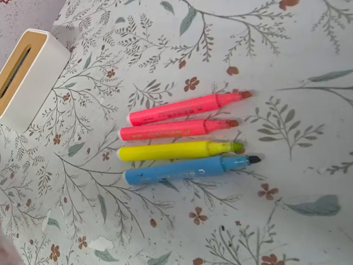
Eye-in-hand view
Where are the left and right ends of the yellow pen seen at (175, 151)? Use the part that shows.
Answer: (118, 155) and (243, 146)
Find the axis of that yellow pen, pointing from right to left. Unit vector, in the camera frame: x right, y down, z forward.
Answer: (-0.91, 0.11, 0.39)
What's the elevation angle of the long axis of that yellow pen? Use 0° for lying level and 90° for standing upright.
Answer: 1 degree
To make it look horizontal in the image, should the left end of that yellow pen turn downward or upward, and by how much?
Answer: turn it up by 4 degrees
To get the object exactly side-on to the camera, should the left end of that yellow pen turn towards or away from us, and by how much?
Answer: turn it towards us by 24 degrees
